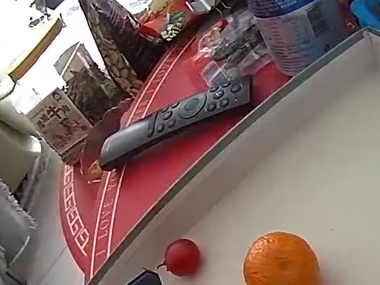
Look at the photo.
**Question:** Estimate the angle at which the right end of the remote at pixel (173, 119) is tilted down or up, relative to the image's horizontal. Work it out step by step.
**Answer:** Ends: right (252, 84); left (97, 159)
Result: 26 degrees up

